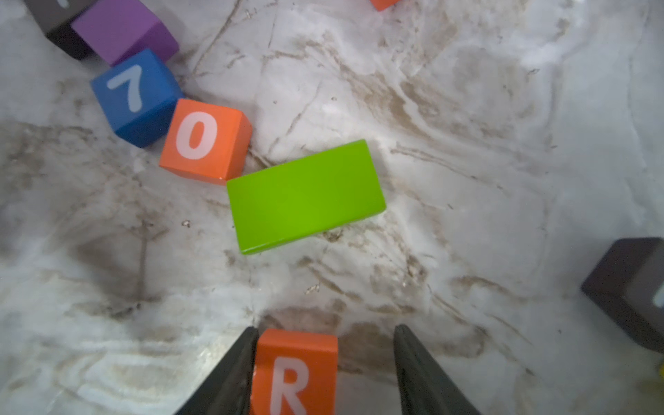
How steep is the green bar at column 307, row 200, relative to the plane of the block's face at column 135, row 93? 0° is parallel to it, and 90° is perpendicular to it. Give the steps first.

Ends: right column 379, row 179; left column 232, row 222
Axis, left to right (right, down, forward): [0.96, -0.26, 0.05]
Other normal: [0.00, -0.15, -0.99]
Result: 0 degrees

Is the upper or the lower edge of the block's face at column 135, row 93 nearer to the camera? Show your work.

Normal (right, down, forward): [0.00, -0.15, -0.99]
Result: lower

